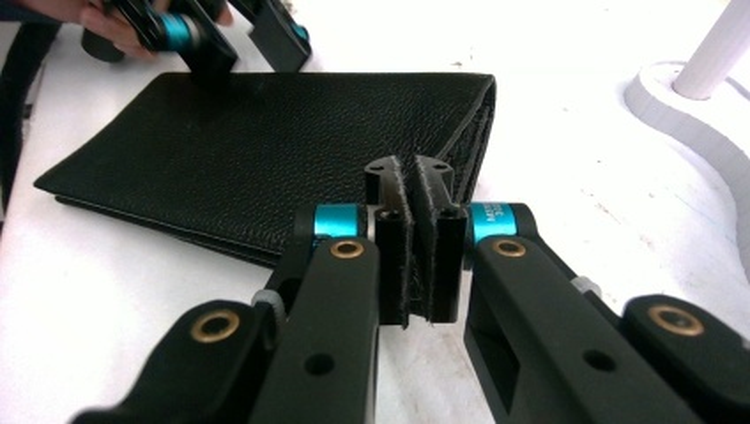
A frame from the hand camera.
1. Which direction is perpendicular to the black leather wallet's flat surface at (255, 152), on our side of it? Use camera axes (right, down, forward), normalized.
[-0.22, -0.58, -0.78]
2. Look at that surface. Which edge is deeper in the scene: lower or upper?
upper
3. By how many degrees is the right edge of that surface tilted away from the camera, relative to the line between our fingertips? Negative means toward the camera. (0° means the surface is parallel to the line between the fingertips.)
-13
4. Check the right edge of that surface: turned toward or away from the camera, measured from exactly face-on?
toward
